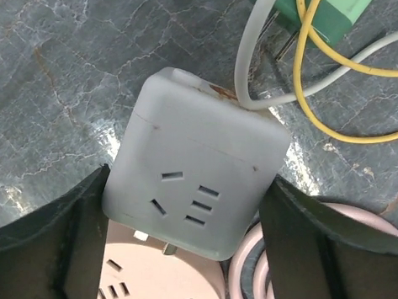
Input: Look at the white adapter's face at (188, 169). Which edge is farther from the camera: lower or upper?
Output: lower
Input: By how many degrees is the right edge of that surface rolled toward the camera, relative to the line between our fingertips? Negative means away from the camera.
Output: 1
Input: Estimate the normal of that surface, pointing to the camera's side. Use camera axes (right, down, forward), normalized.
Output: x=0.02, y=0.31, z=-0.95
